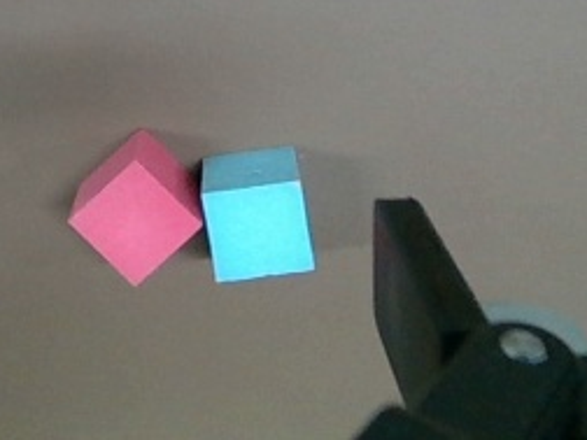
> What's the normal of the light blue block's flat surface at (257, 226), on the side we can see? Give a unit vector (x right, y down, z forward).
x=0.09, y=0.39, z=-0.91
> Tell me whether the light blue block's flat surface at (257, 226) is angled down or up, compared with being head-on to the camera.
down
